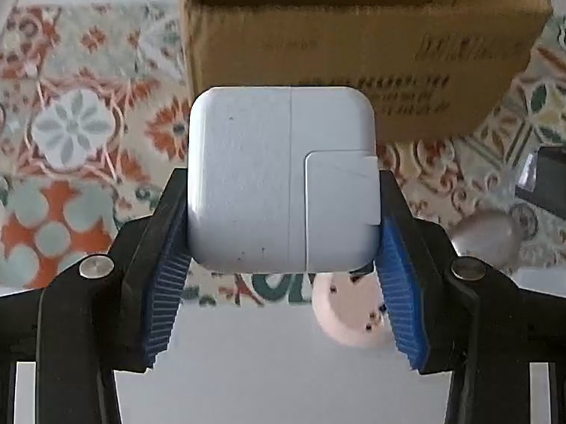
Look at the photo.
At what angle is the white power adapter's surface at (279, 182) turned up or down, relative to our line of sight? 7 degrees up.
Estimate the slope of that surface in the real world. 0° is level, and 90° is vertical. 19 degrees.
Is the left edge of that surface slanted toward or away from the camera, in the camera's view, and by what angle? 1 degree toward the camera.
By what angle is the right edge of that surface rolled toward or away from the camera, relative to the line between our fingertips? 1 degree away from the camera.
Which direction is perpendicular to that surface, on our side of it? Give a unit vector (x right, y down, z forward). (0.03, -0.05, -1.00)
